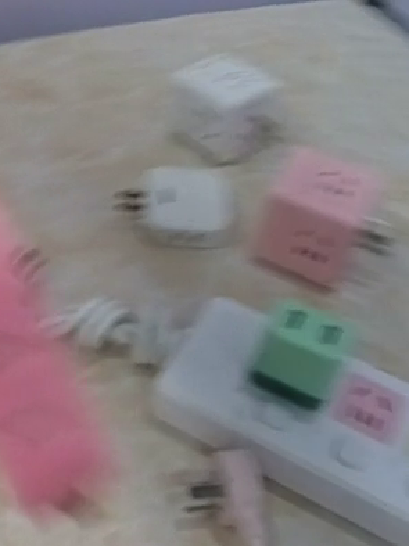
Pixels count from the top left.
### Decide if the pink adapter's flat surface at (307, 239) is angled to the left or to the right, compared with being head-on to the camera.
to the left

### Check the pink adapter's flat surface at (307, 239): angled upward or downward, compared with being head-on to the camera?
downward

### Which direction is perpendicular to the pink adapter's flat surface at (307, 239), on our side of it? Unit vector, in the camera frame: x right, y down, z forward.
[-0.41, 0.61, -0.68]

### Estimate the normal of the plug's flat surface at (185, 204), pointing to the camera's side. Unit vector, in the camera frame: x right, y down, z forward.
[0.12, -0.68, -0.72]

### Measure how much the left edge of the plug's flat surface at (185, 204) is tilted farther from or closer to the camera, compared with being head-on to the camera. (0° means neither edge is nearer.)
8 degrees closer to the camera

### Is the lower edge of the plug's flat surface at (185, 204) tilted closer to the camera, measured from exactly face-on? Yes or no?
yes

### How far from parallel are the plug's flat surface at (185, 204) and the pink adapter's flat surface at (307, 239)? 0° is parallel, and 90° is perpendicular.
89 degrees

